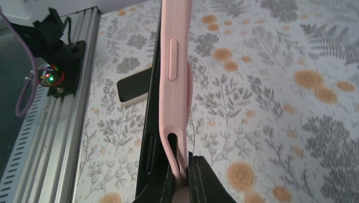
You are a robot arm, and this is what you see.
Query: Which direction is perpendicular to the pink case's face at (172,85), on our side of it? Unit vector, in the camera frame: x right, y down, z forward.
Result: [0.19, -0.01, -0.98]
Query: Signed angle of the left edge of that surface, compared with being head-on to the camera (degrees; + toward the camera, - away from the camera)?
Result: 9
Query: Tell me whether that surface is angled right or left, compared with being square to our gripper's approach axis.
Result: Right.
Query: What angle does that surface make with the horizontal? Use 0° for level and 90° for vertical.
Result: 40°.
